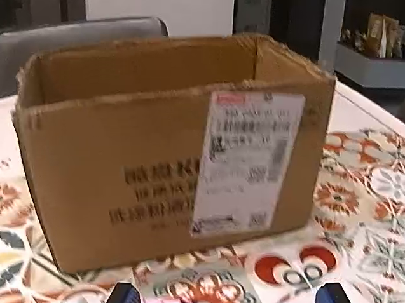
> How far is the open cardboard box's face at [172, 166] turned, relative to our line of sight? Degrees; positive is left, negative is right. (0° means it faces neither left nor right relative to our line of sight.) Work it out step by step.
Normal (right, down, forward): x=0.29, y=0.50, z=-0.82
Result: -16
